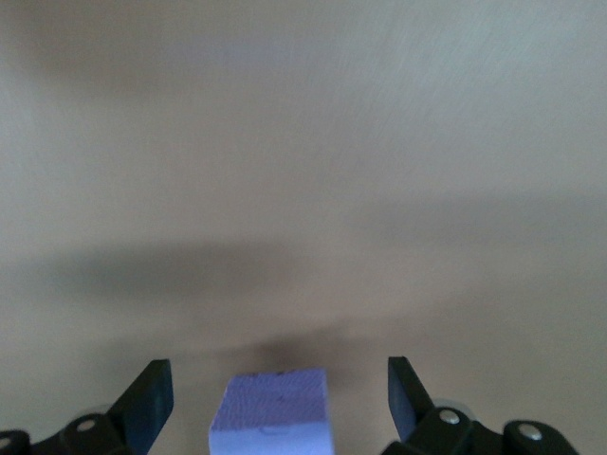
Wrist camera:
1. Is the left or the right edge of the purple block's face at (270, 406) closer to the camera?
Right
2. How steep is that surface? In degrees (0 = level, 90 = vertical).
78°
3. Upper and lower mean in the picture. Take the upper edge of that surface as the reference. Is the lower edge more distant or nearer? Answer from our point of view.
Nearer
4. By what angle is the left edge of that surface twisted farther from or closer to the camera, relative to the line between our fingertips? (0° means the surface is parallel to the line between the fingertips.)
4° farther
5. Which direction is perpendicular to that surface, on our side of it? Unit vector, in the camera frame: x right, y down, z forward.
[-0.08, -1.00, 0.03]
